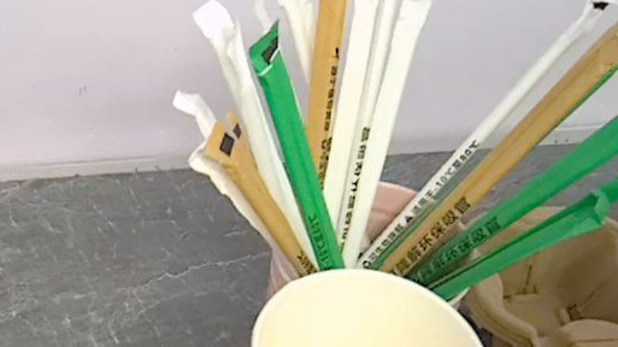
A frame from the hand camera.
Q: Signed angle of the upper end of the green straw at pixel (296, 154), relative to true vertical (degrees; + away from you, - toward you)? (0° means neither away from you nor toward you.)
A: -4
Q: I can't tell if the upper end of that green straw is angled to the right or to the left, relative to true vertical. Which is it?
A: Left.
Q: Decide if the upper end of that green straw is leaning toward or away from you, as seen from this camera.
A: Toward.
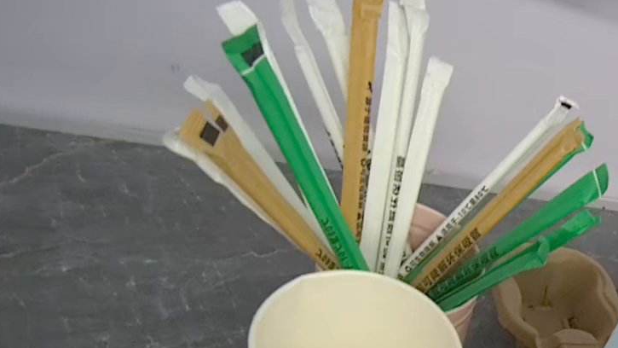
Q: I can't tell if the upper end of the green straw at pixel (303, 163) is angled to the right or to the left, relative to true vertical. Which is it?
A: Left.
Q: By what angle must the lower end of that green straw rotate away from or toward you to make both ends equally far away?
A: Turn it toward me by 32°.
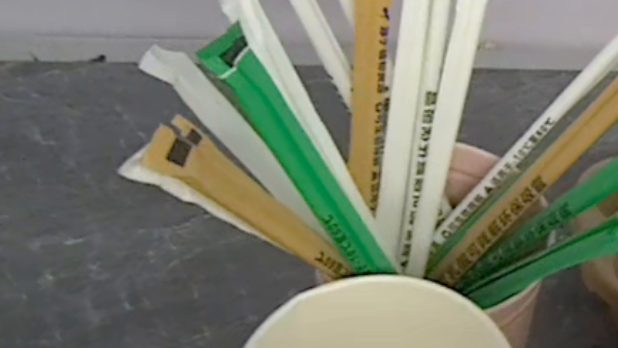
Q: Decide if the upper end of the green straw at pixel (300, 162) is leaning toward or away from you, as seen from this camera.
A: Toward.
